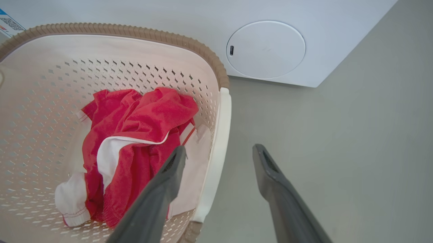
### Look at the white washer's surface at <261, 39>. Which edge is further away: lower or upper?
lower

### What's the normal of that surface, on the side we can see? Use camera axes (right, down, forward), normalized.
[-0.18, 0.94, -0.29]

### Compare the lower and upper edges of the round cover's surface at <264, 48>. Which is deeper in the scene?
lower

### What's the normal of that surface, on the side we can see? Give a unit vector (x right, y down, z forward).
[-0.17, 0.94, -0.29]

